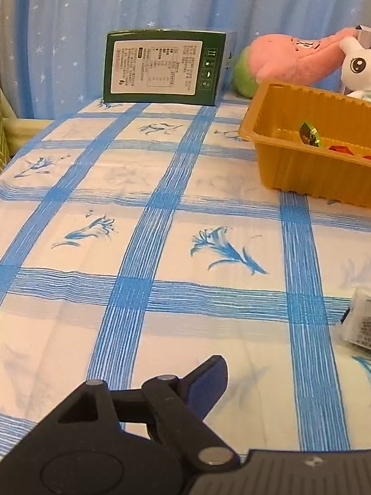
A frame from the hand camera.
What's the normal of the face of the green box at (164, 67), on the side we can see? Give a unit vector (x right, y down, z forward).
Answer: (-0.15, 0.61, -0.78)
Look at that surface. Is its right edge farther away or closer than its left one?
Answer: closer
